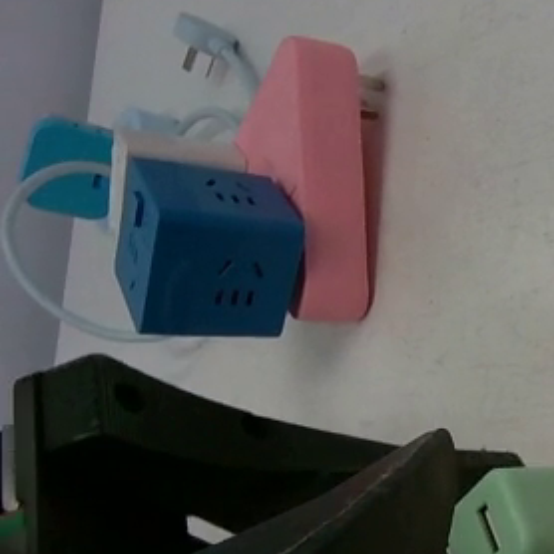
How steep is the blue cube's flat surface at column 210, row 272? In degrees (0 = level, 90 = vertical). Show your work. Normal (right, down, forward): [0.27, 0.44, -0.85]
Up: [-0.90, -0.19, -0.40]
Result: 89 degrees.
